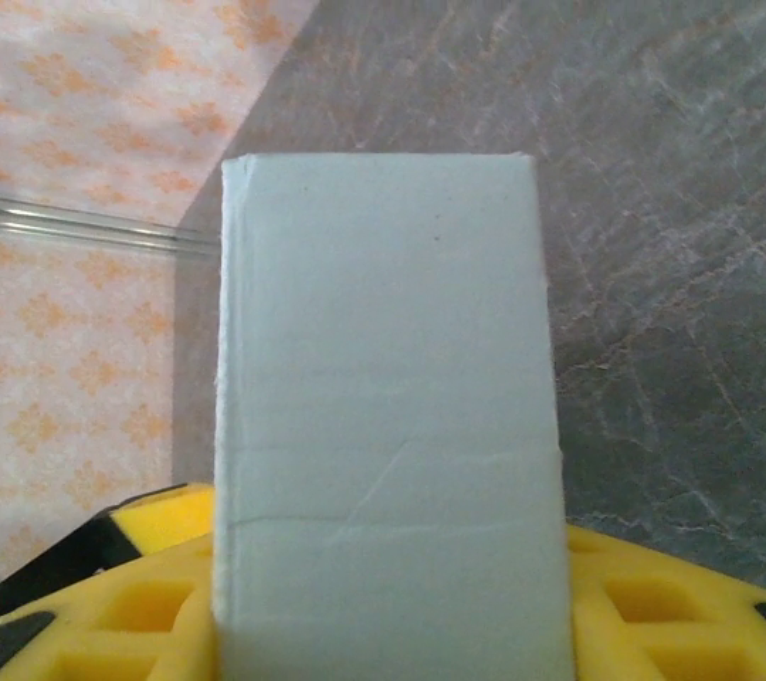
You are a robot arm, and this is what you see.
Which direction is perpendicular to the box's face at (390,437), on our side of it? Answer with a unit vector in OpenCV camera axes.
x=0.01, y=-0.16, z=-0.99
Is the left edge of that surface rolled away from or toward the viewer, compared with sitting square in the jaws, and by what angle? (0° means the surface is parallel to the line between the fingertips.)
toward the viewer by 2 degrees
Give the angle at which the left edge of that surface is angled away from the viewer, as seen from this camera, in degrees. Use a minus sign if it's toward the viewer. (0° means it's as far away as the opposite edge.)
-2
